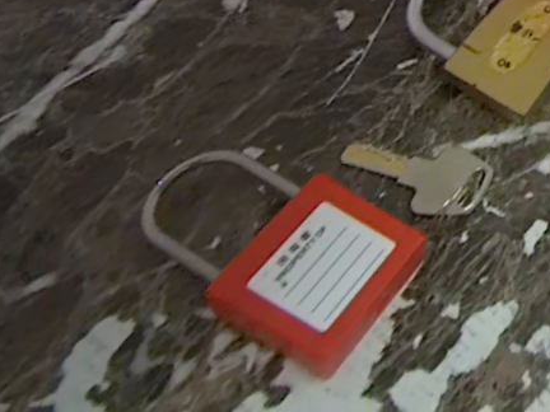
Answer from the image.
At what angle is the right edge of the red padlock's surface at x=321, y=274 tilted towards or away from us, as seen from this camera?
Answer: Towards by 7°
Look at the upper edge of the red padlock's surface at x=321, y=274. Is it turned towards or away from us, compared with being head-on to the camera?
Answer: Away
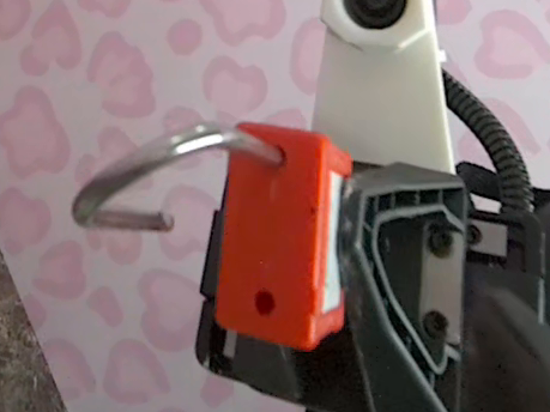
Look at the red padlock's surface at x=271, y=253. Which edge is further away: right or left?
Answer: Left
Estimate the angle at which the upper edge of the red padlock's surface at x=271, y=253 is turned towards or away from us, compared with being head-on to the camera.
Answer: Towards by 5°
